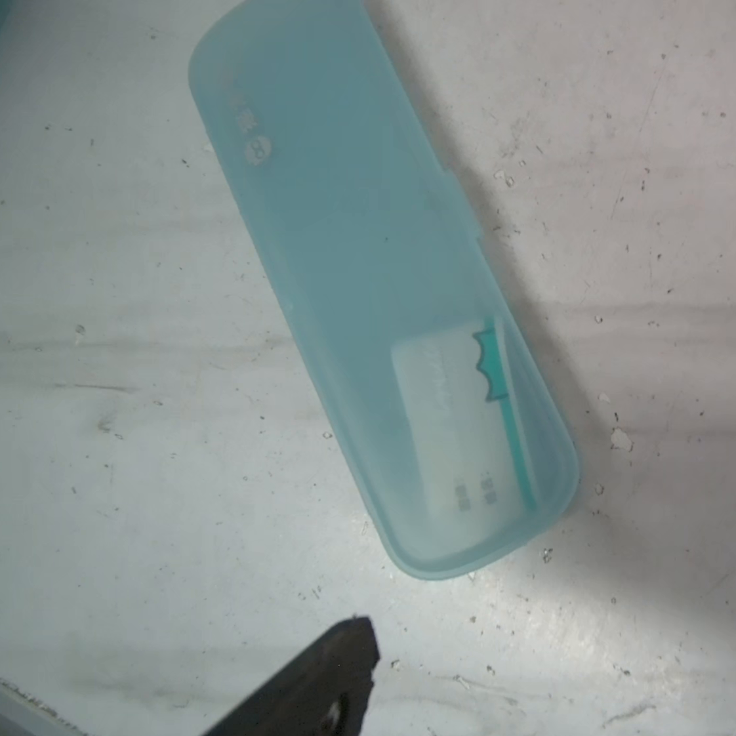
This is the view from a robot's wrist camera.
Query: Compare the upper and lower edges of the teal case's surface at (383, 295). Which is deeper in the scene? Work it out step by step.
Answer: Normal (right, down, forward): (-0.47, -0.13, -0.88)
Result: the upper edge
